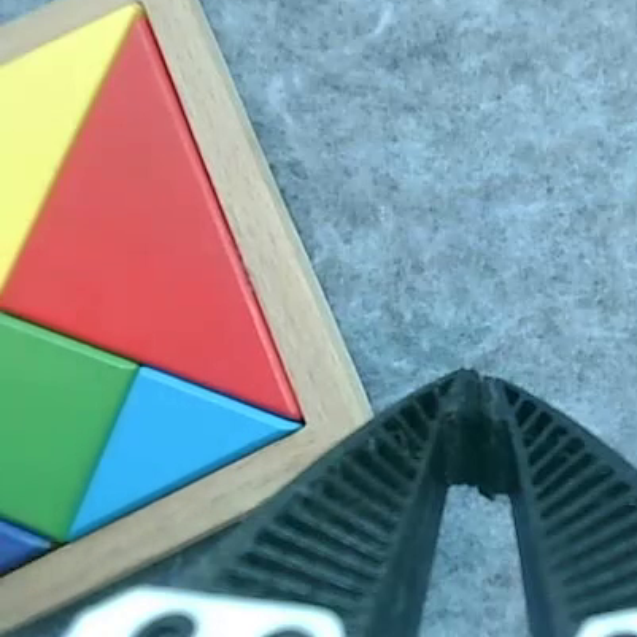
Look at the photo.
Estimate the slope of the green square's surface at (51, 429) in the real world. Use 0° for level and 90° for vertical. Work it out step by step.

Normal (right, down, forward): x=-0.32, y=-0.13, z=-0.94
Up: x=-0.34, y=-0.14, z=-0.93
Result: 1 degree

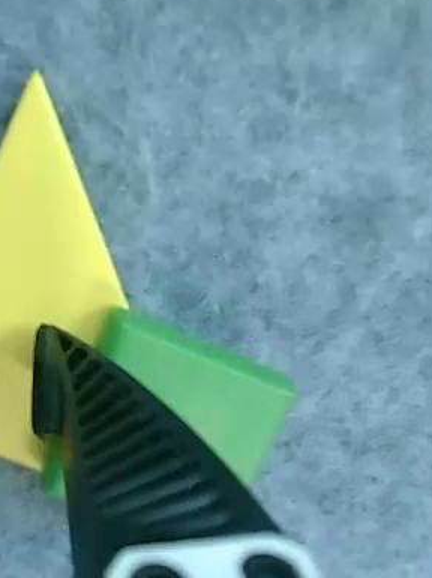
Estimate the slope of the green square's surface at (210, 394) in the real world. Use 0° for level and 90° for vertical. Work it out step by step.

Normal (right, down, forward): x=0.26, y=0.26, z=-0.93
Up: x=0.27, y=0.26, z=-0.93
Result: 1 degree

